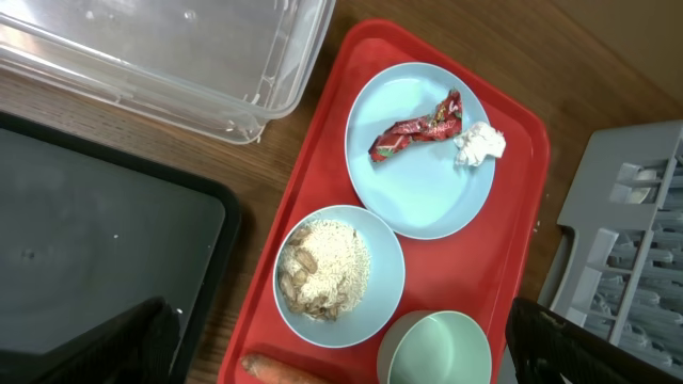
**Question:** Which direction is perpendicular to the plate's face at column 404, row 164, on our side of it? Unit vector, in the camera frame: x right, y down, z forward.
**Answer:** (0.37, -0.03, -0.93)

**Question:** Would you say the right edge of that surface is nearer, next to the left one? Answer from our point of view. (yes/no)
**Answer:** no

